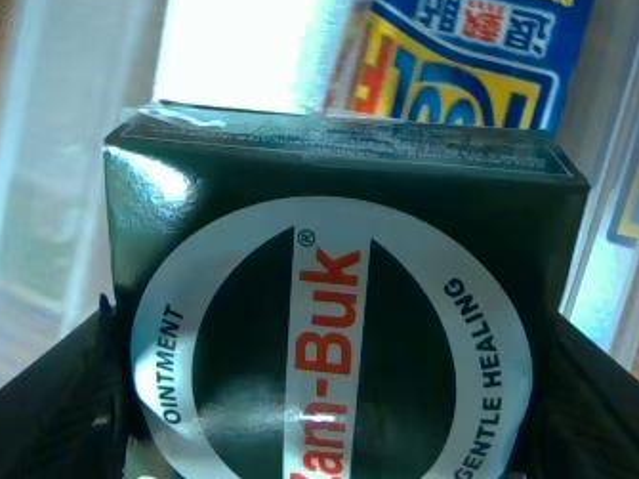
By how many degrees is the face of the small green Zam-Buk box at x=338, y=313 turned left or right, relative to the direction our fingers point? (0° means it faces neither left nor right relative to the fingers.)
left by 6°
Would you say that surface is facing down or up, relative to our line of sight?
down
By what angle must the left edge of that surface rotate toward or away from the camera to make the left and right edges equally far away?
turn it toward the camera by 7°
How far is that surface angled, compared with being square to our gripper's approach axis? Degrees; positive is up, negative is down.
9
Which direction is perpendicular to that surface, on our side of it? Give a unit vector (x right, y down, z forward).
(-0.13, 0.43, -0.89)
